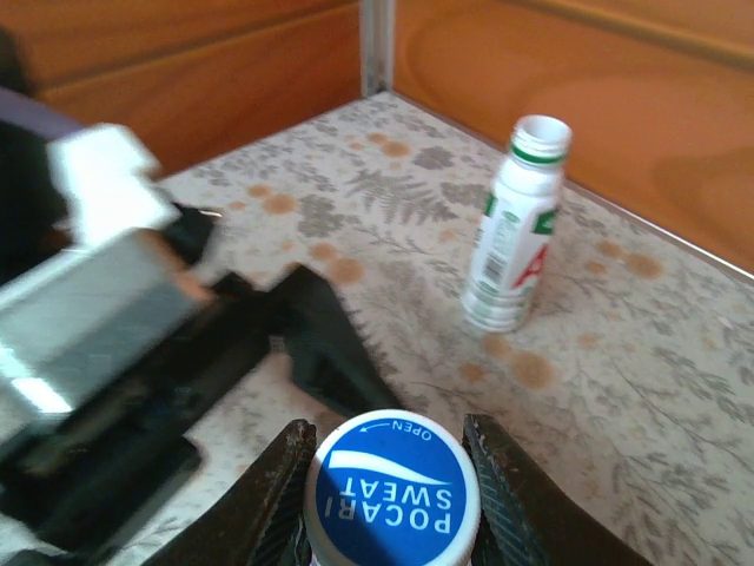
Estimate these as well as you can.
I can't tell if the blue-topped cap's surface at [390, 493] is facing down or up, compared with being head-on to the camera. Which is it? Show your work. Normal (right, down, forward): x=0.00, y=-0.69, z=-0.73
Result: Up.
